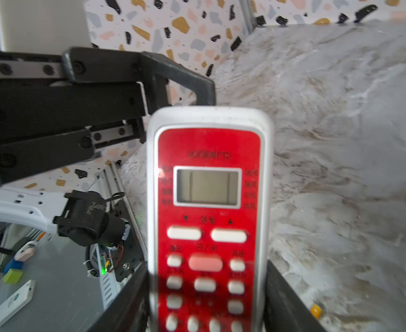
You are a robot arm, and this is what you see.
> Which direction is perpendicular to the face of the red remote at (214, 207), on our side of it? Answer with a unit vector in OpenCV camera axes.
(-0.12, 0.08, -0.99)
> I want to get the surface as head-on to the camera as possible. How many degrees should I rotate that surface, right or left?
turn it right by 4 degrees
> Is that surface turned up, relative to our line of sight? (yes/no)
no
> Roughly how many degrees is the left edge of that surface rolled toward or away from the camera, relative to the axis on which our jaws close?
away by 7 degrees
